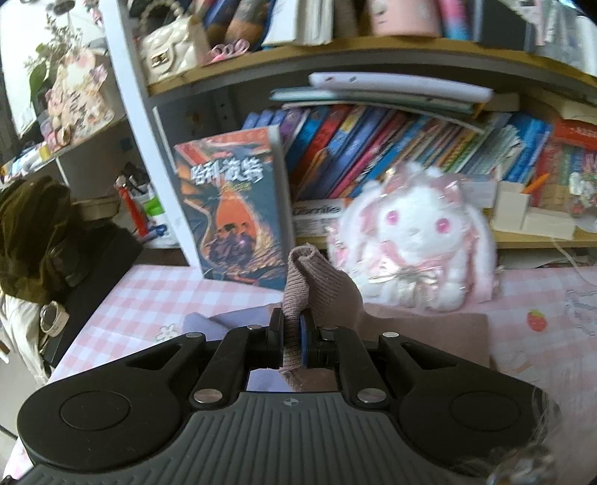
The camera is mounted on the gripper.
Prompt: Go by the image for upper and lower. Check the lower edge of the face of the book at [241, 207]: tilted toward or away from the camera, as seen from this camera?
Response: Away from the camera

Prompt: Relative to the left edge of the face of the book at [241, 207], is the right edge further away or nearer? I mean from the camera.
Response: Nearer

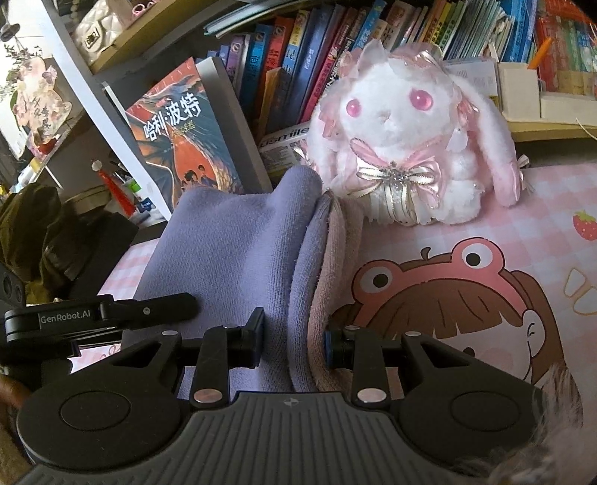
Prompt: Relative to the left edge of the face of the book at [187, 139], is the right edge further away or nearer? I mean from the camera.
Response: Nearer

